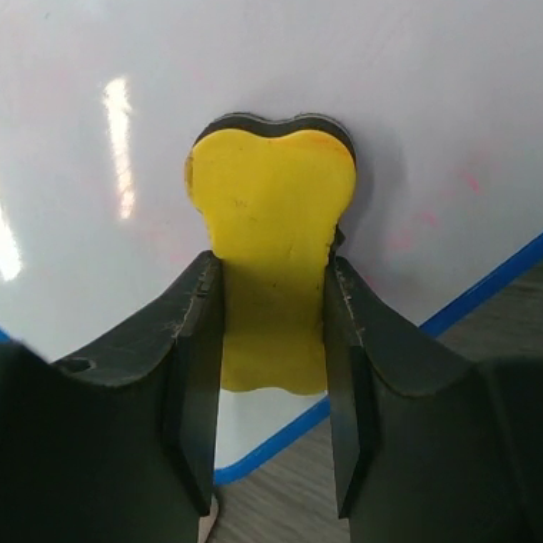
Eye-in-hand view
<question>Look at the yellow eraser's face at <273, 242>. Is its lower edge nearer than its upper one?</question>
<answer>No.</answer>
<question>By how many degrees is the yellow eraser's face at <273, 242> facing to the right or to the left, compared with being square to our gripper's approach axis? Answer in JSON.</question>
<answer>{"direction": "left", "degrees": 1}</answer>
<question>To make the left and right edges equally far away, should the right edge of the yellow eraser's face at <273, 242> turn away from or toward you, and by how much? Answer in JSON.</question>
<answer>{"turn": "away", "degrees": 3}</answer>
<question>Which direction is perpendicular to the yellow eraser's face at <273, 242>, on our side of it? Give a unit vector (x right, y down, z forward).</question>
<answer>[-0.04, 0.41, -0.91]</answer>
